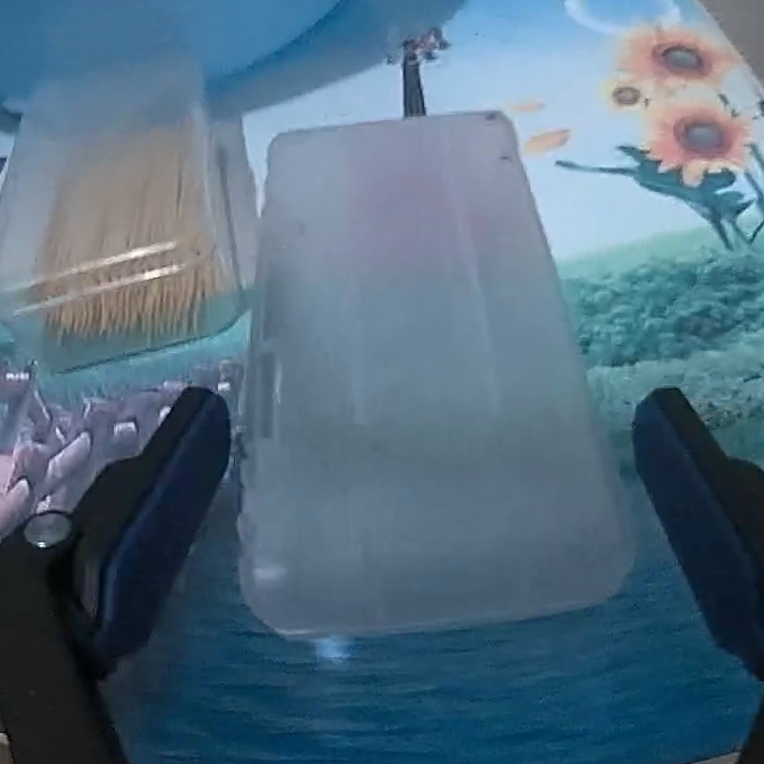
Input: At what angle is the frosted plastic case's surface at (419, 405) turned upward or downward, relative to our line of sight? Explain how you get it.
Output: Normal (right, down, forward): [-0.07, -0.41, -0.91]
Result: upward by 22°
